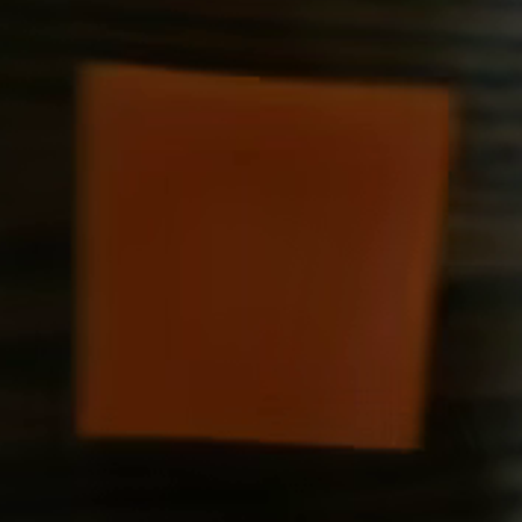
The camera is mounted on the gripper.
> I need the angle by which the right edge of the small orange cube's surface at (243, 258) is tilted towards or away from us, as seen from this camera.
3° away
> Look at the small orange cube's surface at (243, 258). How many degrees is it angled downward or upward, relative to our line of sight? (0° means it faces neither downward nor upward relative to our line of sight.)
3° down
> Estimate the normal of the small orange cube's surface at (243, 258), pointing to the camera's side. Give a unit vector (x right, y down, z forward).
(0.06, 0.06, -1.00)
